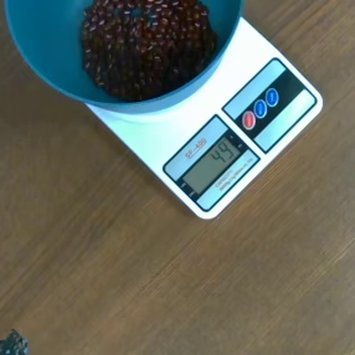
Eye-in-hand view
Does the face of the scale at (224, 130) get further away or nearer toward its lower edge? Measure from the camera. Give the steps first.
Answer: Normal (right, down, forward): x=-0.06, y=-0.13, z=-0.99
Result: nearer
